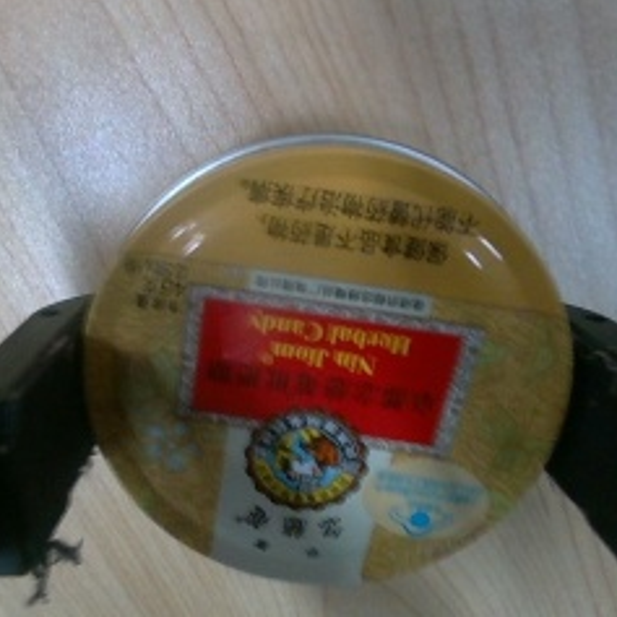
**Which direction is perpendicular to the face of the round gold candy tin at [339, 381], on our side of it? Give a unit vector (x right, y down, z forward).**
(0.02, 0.31, -0.95)

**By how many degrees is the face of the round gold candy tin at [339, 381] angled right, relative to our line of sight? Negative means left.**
4

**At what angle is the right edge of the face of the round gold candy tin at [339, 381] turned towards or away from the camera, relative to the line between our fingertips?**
towards by 4 degrees

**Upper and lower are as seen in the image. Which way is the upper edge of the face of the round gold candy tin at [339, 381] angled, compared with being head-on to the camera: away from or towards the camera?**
towards

